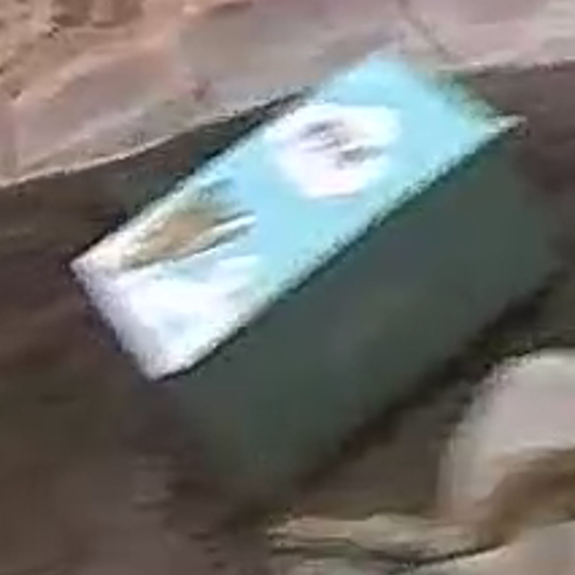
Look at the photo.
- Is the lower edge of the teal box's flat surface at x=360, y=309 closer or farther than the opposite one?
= farther
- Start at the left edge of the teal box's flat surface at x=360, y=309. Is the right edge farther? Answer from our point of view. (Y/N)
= Y
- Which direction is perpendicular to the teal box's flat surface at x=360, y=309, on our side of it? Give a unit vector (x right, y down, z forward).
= [0.37, 0.33, -0.87]
